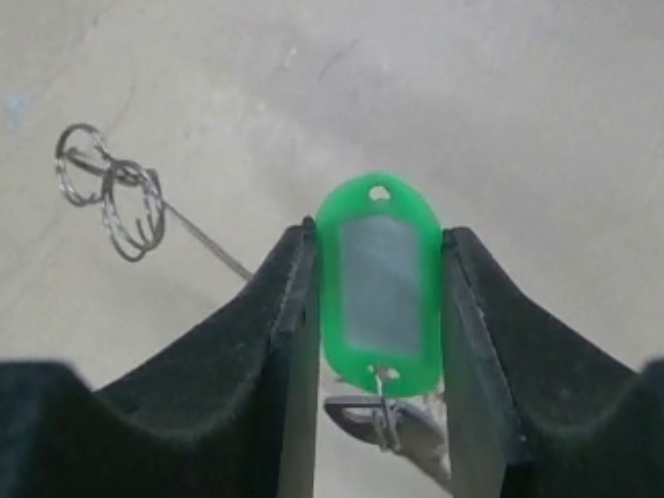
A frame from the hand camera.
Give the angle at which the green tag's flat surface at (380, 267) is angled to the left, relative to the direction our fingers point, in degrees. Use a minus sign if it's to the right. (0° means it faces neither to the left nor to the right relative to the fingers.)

4

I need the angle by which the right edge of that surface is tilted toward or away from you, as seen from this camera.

4° toward.

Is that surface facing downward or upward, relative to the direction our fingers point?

Up.

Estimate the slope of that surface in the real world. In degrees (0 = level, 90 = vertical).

22°.

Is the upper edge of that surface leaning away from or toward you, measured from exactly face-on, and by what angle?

17° toward.

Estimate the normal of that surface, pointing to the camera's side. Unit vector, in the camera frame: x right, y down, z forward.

[-0.12, 0.28, -0.95]

